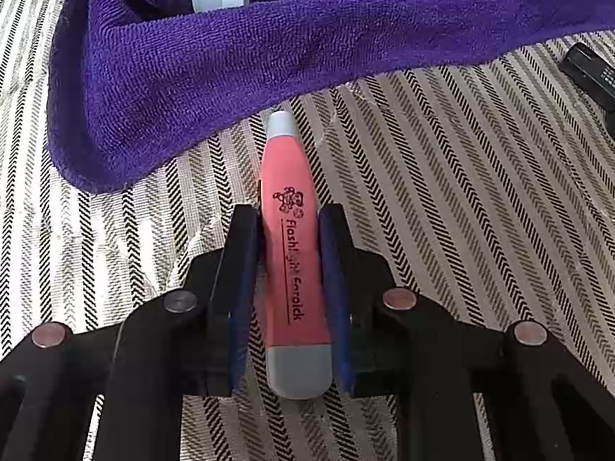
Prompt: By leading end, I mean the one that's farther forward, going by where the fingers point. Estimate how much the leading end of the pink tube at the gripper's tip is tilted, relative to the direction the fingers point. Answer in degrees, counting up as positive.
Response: 41

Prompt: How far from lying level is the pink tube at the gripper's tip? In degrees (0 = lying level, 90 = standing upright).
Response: 4°

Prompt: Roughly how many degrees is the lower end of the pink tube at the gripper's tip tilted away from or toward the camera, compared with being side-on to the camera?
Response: toward by 16°

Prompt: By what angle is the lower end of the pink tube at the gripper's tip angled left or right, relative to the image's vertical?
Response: right by 3°

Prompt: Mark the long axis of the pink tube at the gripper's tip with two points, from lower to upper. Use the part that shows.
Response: (300, 399) and (283, 110)

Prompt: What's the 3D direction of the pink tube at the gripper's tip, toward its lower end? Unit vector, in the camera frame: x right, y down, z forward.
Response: x=0.07, y=0.95, z=-0.30

